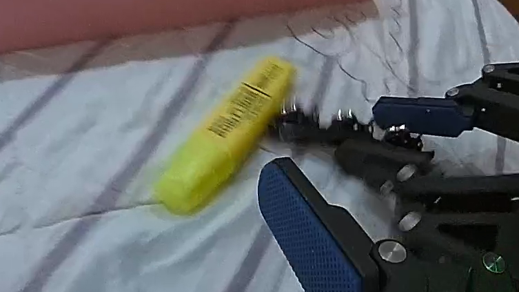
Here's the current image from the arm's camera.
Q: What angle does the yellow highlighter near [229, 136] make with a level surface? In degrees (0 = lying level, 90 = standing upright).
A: 0 degrees
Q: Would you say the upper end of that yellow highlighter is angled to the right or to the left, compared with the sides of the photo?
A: Right
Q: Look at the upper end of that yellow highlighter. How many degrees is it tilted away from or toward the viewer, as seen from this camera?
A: Away by 38 degrees
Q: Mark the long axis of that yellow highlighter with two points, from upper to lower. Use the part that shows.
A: [286, 61] and [166, 207]
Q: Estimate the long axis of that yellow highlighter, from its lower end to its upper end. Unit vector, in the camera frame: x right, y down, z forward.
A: x=0.47, y=-0.64, z=0.61
